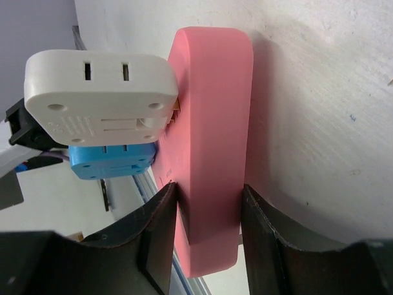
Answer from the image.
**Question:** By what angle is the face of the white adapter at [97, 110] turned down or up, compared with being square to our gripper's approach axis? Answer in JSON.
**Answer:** {"direction": "down", "degrees": 24}

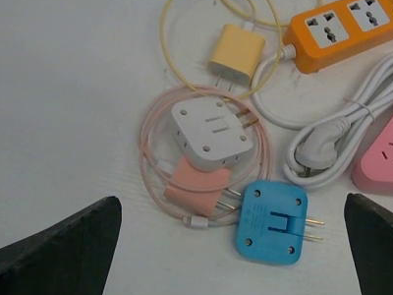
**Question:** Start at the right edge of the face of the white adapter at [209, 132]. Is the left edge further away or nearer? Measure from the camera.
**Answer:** nearer

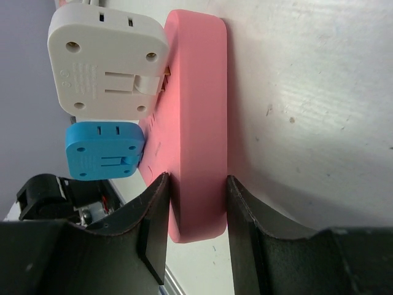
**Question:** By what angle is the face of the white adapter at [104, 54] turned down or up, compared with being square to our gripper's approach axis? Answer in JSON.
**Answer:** {"direction": "down", "degrees": 11}

